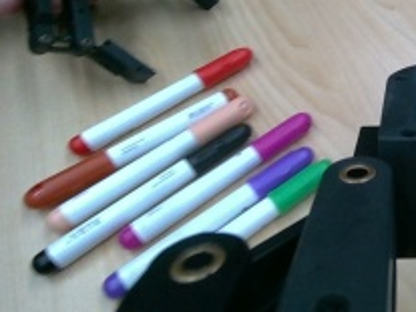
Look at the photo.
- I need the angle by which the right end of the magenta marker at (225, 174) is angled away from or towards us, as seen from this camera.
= away by 6°
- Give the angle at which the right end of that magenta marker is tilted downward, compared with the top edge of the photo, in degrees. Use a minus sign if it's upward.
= -34
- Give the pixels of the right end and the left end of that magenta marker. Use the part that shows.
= (309, 117) and (121, 244)
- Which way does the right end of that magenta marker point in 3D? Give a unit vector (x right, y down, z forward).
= x=0.83, y=-0.55, z=0.10
